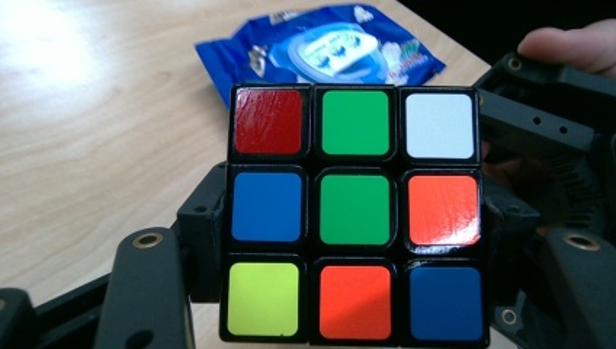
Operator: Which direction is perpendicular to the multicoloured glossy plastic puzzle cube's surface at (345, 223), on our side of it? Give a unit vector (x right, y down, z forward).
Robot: (-0.08, -0.11, -0.99)
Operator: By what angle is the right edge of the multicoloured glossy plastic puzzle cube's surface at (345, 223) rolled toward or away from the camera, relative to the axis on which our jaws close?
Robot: 5° toward
